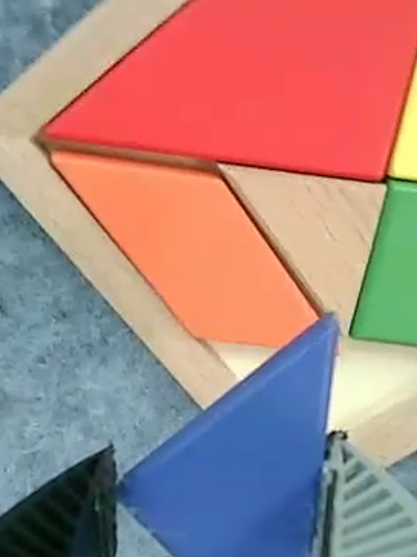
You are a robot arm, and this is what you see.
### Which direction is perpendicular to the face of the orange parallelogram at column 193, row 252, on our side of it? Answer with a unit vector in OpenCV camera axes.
[0.01, 0.35, -0.94]

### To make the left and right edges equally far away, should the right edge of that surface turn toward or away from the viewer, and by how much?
turn it 1° away from the viewer

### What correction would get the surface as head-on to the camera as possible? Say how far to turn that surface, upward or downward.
turn it 19° up

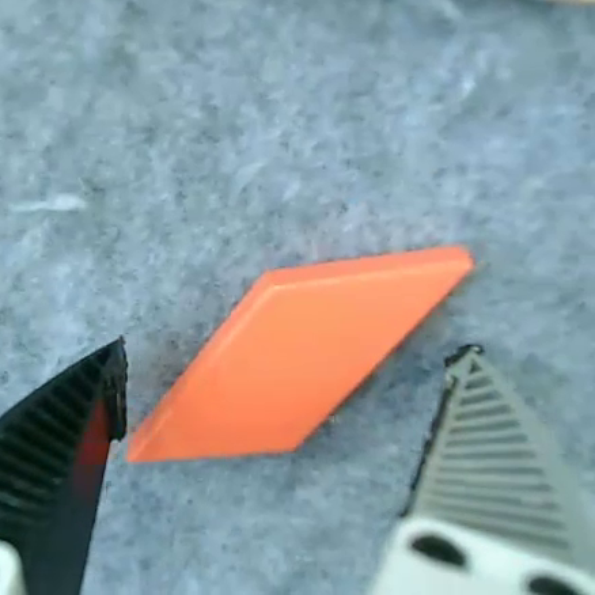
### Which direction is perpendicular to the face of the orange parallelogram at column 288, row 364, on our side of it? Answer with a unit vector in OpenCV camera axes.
[0.10, 0.42, -0.90]

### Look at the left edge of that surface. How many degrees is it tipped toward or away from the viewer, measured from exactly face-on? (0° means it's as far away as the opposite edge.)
5° toward

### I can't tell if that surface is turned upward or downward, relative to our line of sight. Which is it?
down

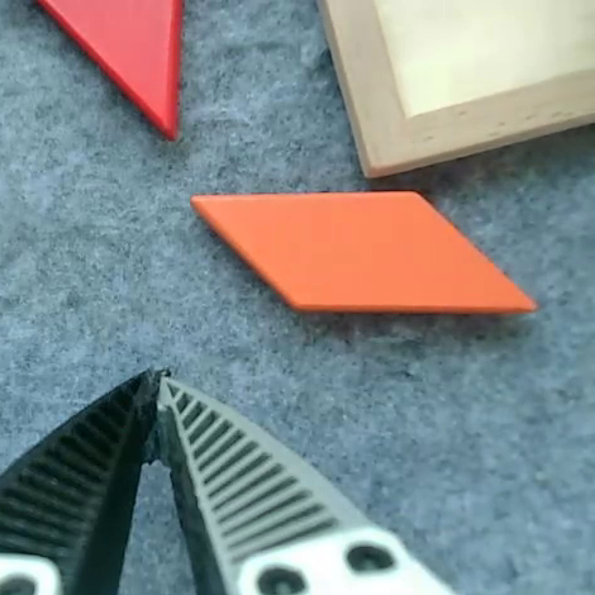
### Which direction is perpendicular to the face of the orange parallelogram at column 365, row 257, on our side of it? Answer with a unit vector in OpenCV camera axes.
[0.03, -0.07, -1.00]

